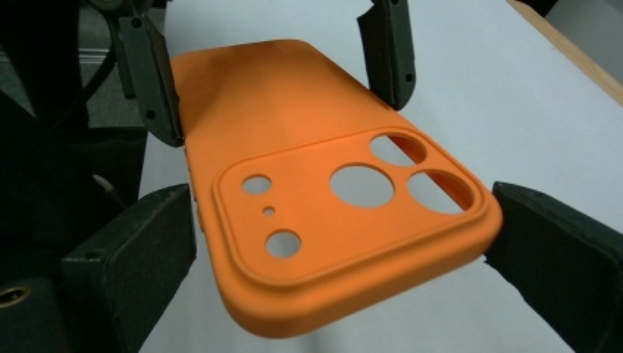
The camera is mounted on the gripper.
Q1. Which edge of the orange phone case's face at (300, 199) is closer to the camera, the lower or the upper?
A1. Lower

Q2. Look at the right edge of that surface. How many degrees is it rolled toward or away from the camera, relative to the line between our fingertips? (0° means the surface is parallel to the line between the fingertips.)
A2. 1° toward

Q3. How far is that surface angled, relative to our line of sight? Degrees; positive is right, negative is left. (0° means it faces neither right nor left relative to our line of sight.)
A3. -2

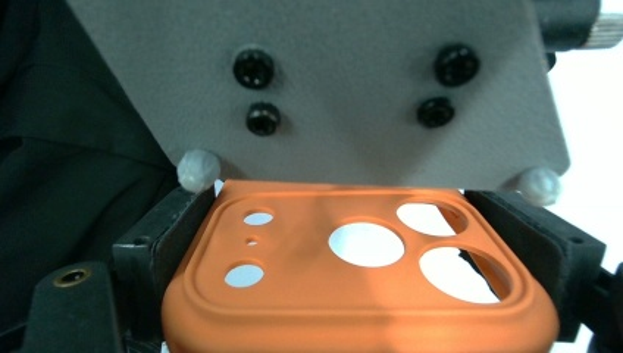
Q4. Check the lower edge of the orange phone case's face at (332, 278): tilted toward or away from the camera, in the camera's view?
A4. Toward

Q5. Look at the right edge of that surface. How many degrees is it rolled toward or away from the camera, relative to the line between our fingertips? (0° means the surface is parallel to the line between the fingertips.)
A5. 1° toward

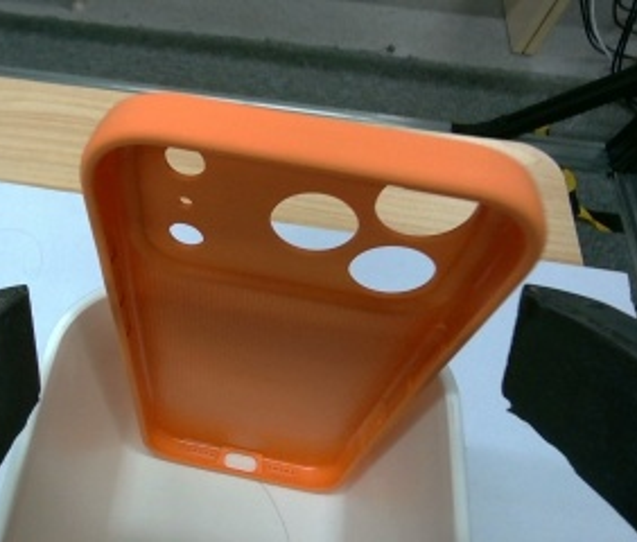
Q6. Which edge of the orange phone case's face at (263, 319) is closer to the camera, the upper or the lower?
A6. Upper

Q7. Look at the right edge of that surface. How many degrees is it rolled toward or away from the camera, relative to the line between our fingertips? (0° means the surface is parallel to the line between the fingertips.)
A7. 12° toward

